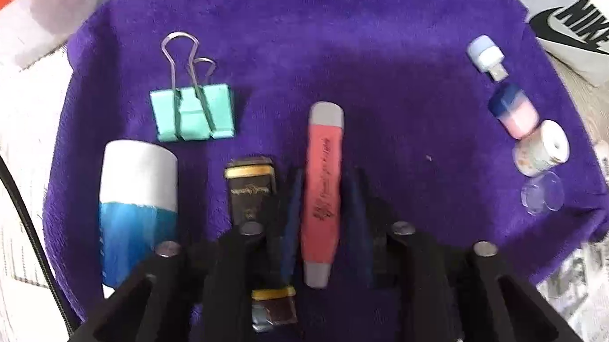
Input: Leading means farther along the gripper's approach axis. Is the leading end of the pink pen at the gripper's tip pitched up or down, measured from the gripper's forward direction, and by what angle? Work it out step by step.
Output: Ends: upper (328, 102); lower (316, 289)
Axis, lower to upper (right, down, forward): (0.09, -0.96, 0.26)
Fingers: (0.06, -0.48, 0.88)
Result: 46 degrees up
